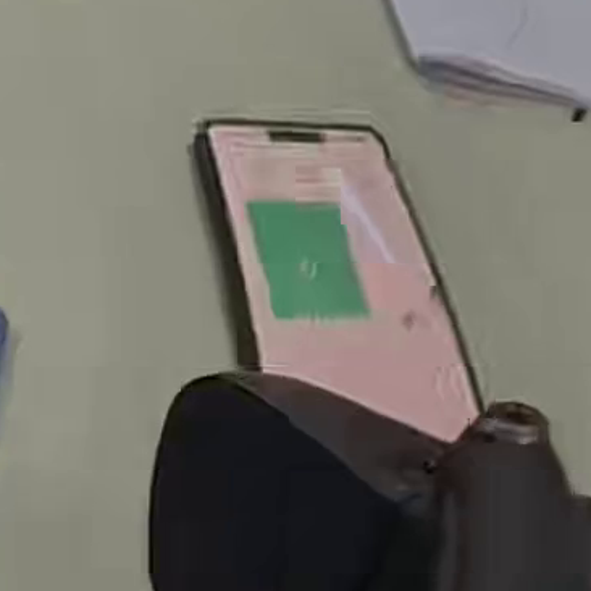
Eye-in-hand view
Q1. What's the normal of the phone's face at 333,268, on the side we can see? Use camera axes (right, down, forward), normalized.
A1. x=0.38, y=-0.59, z=-0.72

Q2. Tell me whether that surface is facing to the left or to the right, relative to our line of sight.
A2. right

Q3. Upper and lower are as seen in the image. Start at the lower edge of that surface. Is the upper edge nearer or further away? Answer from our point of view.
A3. further away

